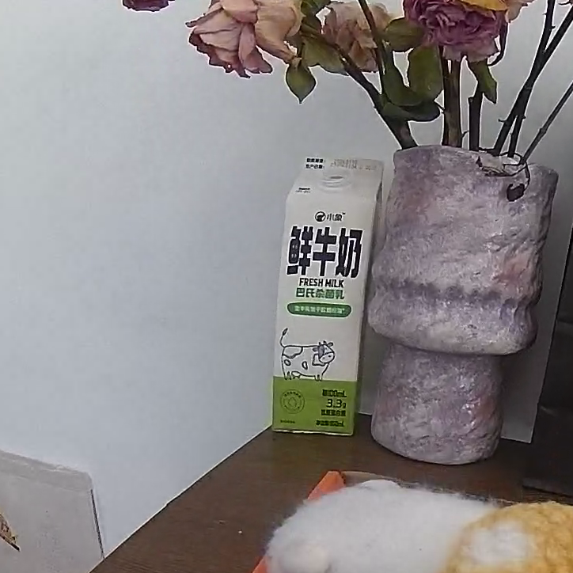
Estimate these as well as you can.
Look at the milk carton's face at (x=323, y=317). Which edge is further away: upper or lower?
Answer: lower
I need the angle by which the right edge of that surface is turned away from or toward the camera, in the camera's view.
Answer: 9° toward
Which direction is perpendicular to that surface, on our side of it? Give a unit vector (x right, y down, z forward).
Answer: x=-0.21, y=0.10, z=-0.97
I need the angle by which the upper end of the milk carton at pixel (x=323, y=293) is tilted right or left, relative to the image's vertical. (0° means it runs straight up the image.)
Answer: 6° right
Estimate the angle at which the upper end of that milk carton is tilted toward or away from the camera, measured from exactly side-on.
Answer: 7° toward
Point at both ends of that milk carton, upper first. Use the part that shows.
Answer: (x=341, y=157) and (x=313, y=432)
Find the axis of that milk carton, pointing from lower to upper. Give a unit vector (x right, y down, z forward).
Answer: x=0.05, y=-0.99, z=-0.11
